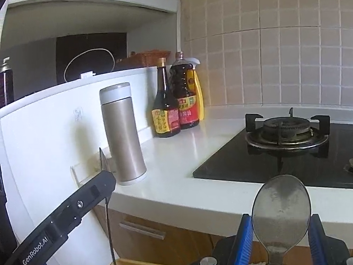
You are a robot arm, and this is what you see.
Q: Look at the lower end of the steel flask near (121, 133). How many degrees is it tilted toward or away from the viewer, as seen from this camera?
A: 10 degrees away
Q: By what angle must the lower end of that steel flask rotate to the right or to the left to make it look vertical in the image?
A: turn it 10 degrees left
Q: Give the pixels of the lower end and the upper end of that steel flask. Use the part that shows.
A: (132, 181) and (115, 84)
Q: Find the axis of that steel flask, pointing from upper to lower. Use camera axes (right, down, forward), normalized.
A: [0.15, 0.96, 0.22]
